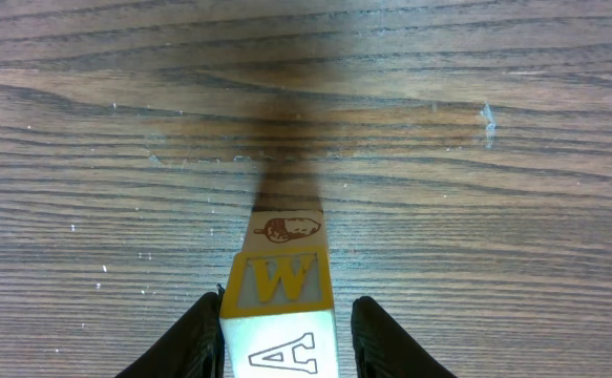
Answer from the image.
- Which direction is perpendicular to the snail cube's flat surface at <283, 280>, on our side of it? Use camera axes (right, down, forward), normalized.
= x=-0.02, y=-0.94, z=-0.35
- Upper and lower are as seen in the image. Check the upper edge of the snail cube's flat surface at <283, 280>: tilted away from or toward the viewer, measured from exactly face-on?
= away from the viewer
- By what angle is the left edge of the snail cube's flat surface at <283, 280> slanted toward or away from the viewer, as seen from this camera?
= 4 degrees away from the viewer
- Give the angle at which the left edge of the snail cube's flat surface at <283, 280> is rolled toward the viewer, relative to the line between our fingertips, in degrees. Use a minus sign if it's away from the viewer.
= -2
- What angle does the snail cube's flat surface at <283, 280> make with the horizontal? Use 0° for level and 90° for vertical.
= 87 degrees
